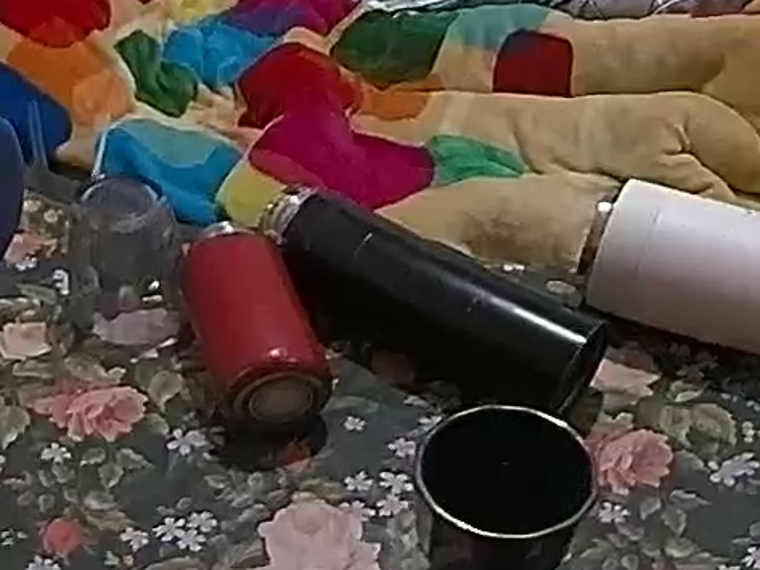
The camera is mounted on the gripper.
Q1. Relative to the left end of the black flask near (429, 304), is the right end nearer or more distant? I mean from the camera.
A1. nearer

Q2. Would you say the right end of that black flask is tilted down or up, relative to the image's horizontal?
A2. down

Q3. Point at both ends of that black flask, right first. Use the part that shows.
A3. (590, 382) and (272, 216)

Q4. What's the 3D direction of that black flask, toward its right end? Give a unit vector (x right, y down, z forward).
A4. [0.78, 0.44, -0.43]

